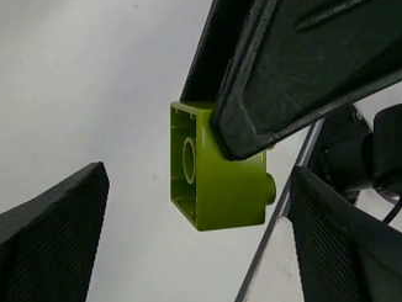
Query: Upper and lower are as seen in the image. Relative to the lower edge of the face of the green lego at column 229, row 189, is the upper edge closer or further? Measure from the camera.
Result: Closer
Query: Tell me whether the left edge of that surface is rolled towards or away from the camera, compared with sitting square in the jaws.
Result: Towards the camera
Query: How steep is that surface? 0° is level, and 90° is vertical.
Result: 33 degrees
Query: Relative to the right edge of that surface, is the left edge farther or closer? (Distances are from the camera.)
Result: Closer
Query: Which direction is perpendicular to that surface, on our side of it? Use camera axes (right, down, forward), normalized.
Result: [0.23, 0.20, -0.95]
